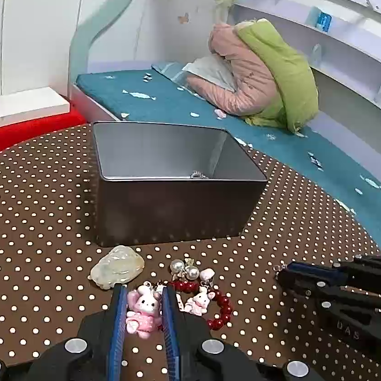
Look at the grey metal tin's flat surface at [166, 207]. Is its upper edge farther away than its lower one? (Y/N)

N

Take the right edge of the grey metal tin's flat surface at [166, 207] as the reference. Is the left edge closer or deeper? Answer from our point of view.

Closer

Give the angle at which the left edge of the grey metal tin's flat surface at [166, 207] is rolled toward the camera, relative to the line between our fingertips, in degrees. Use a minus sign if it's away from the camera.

13

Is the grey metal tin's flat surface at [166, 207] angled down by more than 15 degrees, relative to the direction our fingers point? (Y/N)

Y

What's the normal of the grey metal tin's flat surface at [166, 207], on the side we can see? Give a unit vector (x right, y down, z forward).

x=0.34, y=0.63, z=-0.70

